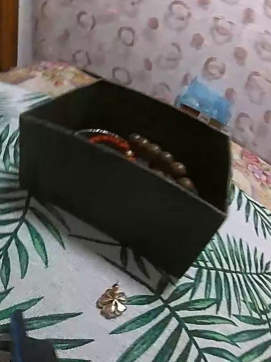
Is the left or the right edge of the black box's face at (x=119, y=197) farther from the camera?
The left edge
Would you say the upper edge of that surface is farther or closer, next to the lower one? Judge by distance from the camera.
Closer
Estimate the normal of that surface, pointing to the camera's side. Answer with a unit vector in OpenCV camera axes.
x=-0.33, y=0.46, z=-0.82
